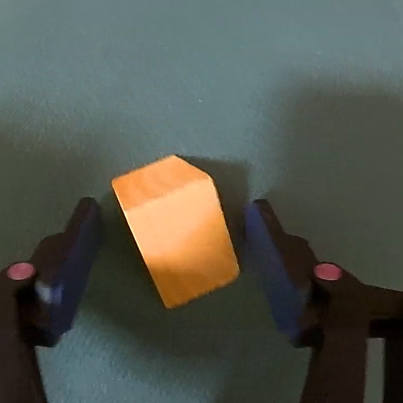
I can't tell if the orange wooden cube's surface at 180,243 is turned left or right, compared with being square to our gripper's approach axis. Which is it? Right.
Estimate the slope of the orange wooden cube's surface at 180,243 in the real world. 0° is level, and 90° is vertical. 44 deg.
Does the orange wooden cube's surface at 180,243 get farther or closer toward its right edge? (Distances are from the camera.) Farther.
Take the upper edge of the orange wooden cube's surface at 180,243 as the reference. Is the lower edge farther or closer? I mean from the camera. Farther.
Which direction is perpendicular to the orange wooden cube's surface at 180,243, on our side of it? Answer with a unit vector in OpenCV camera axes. (0.30, 0.29, -0.91)
